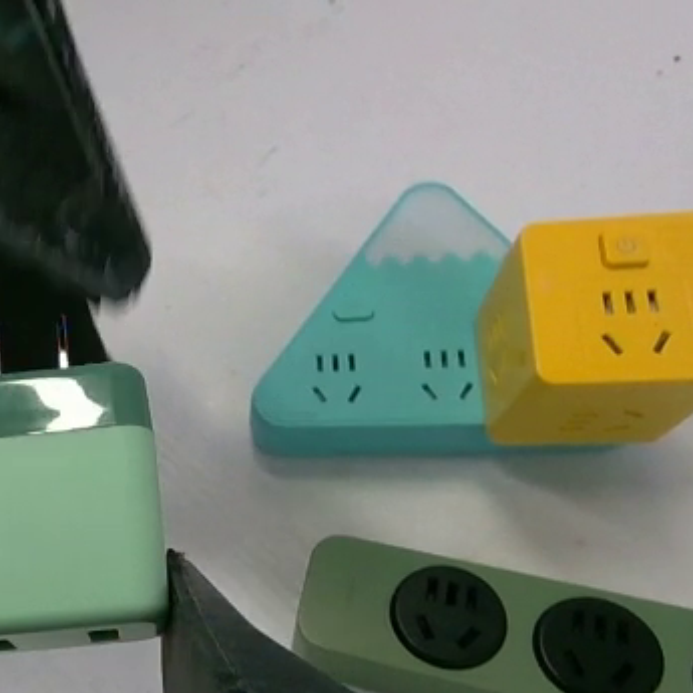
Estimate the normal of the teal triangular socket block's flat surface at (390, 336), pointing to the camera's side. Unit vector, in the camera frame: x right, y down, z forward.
[0.08, -0.48, -0.87]

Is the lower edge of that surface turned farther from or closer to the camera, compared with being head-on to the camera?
Closer.

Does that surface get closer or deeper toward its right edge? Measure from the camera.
Deeper.

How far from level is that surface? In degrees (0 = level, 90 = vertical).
11 deg.

